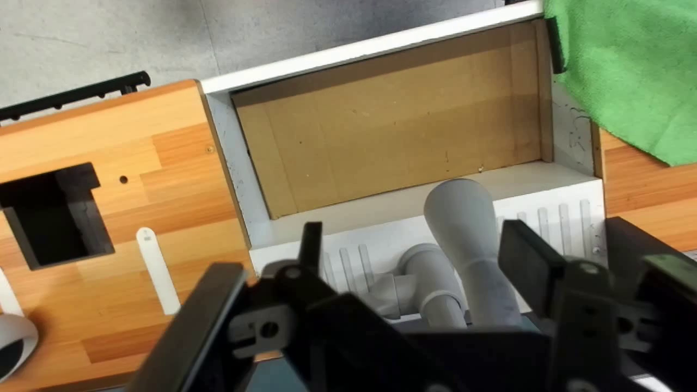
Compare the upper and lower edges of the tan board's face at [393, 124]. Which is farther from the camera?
Lower.
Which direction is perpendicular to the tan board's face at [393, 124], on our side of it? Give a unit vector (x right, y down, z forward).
(0.01, 0.36, -0.93)
